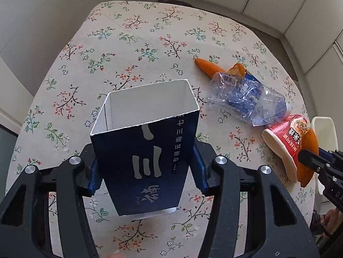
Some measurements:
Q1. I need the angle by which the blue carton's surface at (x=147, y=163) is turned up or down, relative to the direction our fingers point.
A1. Down by 5 deg

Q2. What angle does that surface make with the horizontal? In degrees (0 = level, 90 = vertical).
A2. 50 deg

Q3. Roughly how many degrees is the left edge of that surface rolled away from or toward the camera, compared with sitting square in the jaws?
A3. Toward the camera by 9 deg

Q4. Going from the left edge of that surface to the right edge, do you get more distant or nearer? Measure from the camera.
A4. More distant

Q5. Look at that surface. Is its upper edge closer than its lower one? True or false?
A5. True

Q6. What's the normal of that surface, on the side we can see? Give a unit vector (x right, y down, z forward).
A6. x=0.29, y=0.55, z=-0.78

